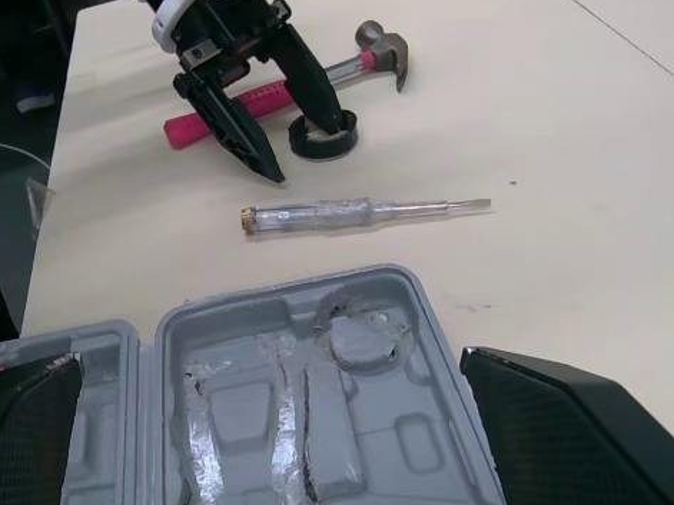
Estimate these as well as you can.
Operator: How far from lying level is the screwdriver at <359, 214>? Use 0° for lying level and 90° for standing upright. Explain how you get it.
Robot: Ends: left <241, 222>; right <490, 205>
Axis, right to left (right, down, forward): x=-1.00, y=0.05, z=-0.04
Up: x=-0.07, y=-0.74, z=-0.67
Result: 3 degrees
